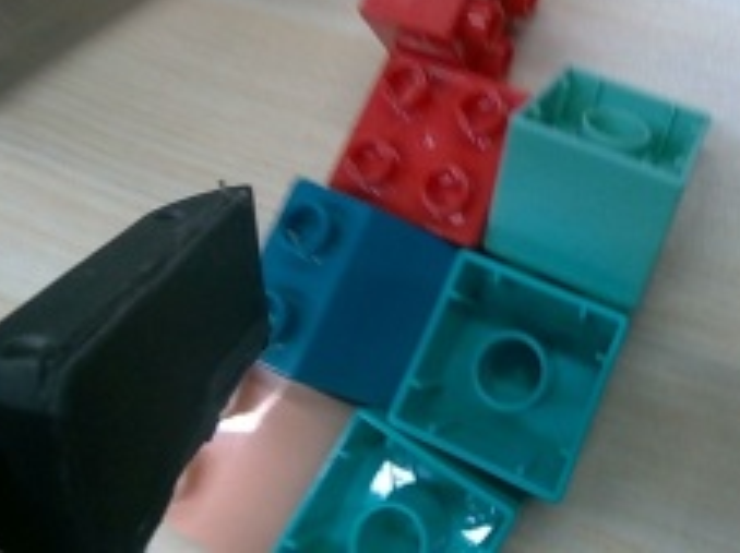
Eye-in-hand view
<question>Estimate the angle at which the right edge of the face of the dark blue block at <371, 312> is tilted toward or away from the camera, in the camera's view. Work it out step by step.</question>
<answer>Normal (right, down, forward): x=0.34, y=0.19, z=-0.92
Result: away by 21 degrees</answer>
